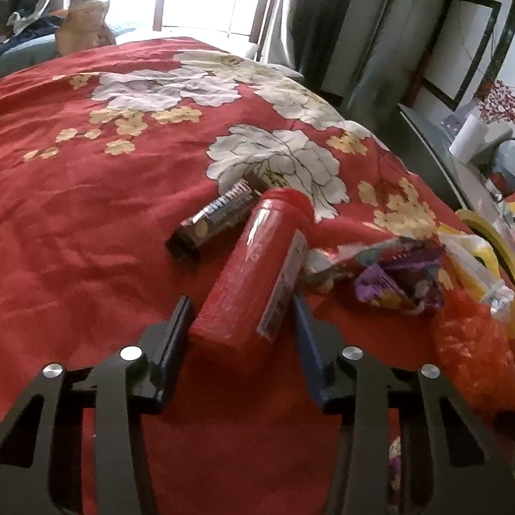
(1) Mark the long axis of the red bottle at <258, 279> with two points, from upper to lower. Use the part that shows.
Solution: <293, 189> and <220, 366>
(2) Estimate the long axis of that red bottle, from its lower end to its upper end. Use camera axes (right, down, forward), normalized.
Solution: x=0.33, y=-0.77, z=0.55
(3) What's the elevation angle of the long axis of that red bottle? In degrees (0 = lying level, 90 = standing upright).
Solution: 3 deg.
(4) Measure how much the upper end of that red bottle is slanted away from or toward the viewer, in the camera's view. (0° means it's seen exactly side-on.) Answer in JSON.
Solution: {"direction": "away", "degrees": 34}
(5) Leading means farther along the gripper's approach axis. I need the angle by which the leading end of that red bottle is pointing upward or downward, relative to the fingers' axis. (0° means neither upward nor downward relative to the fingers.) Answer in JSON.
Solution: {"direction": "up", "degrees": 37}
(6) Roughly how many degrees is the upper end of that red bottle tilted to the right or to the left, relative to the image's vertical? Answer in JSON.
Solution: {"direction": "right", "degrees": 22}
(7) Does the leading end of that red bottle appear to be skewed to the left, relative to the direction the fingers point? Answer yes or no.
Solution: No.
